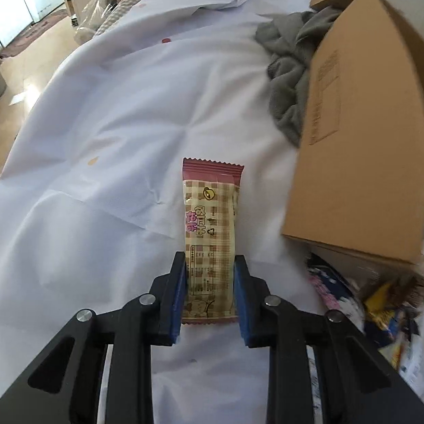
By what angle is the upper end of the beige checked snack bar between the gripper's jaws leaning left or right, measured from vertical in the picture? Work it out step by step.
Ends: upper x=214, y=159; lower x=206, y=325
Result: right by 3°
